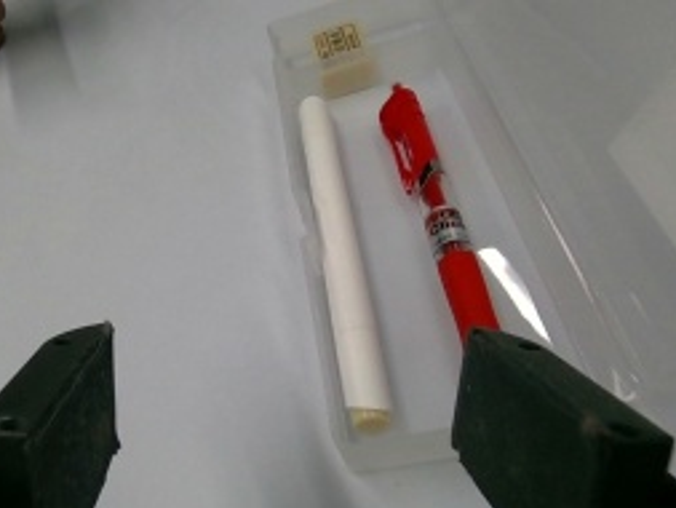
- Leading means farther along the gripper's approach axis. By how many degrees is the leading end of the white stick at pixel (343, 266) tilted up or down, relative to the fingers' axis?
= Up by 37 degrees.
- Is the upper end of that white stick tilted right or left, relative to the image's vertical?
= Left.
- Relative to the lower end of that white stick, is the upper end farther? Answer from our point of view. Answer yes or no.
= Yes.
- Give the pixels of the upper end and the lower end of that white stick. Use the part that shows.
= (312, 96) and (373, 432)
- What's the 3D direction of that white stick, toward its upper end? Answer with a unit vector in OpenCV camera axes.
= x=-0.14, y=-0.75, z=0.64
